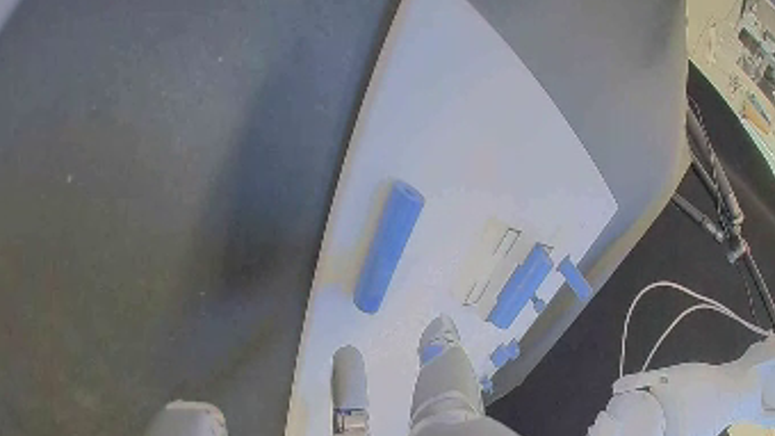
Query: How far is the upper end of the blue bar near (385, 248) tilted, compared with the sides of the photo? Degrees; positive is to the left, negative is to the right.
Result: -21
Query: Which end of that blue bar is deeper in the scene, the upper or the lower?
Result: Lower.
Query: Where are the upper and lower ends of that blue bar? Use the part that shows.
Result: (410, 186) and (362, 311)
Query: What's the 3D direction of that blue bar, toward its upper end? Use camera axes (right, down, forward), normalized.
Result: x=0.40, y=-0.86, z=-0.32
